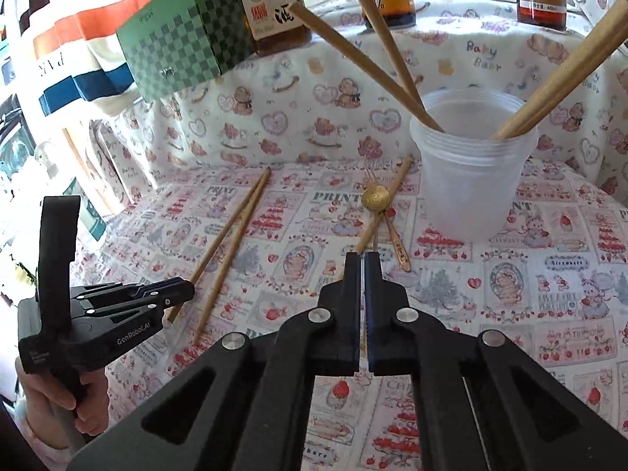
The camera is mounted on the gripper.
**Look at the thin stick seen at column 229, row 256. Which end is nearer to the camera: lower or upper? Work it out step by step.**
Ends: upper column 270, row 169; lower column 196, row 345
Axis, lower to upper (right, down, forward): x=0.20, y=-0.78, z=0.59
Result: Lower

